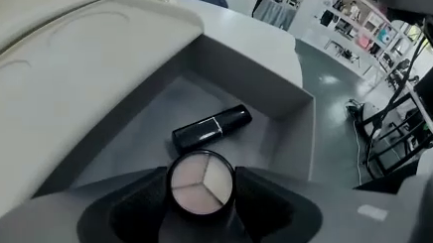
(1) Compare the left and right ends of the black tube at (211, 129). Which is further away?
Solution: Right
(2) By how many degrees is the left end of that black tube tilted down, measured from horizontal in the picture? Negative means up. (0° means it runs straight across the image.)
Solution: 23
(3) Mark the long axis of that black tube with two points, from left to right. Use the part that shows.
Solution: (173, 144) and (249, 112)
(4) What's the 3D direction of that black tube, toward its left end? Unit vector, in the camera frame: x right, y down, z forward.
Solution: x=-0.84, y=0.35, z=-0.41
